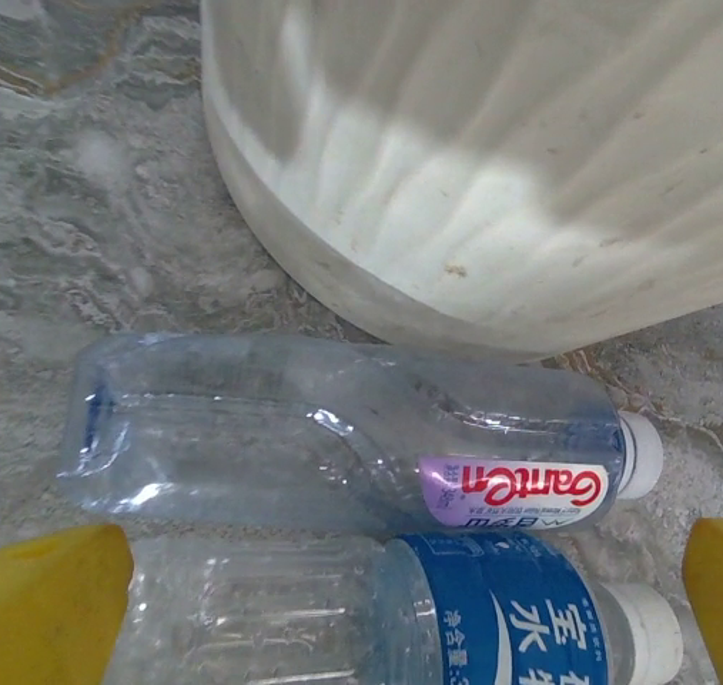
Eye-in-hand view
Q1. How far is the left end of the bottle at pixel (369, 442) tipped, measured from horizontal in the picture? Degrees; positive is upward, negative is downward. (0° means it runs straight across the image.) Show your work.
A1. Ends: left (67, 421); right (662, 460)
Result: 4

